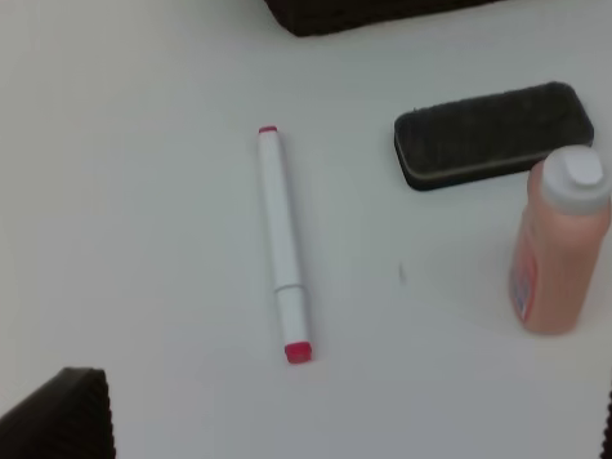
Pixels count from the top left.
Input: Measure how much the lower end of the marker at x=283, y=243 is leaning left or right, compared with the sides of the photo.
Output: Right by 8 degrees
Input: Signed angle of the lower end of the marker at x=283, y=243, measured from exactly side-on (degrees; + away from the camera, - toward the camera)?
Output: -37
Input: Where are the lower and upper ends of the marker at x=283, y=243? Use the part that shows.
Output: x=299, y=363 and x=267, y=126
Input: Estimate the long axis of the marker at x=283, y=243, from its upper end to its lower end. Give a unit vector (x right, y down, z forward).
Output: x=0.13, y=0.79, z=-0.60
